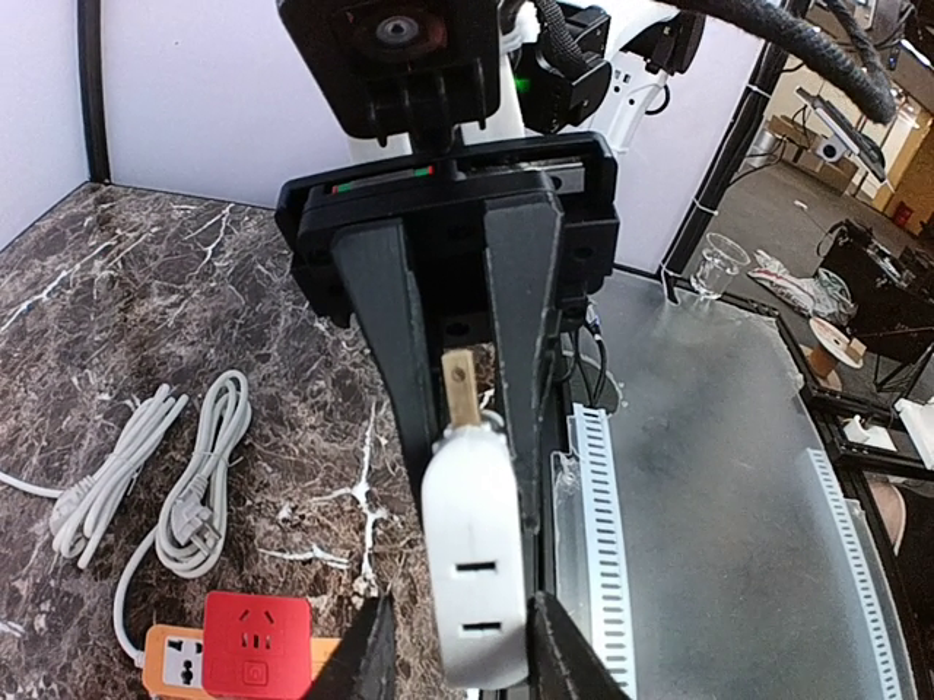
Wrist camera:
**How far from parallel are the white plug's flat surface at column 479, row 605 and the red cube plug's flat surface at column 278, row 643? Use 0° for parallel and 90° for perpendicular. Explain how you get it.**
Normal (right, down, forward): (-0.06, 0.07, -1.00)
Other normal: (0.24, -0.71, -0.67)
Result: 53 deg

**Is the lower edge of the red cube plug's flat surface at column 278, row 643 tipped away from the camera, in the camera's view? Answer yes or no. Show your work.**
Normal (right, down, forward): (0.24, -0.71, -0.67)
Result: no

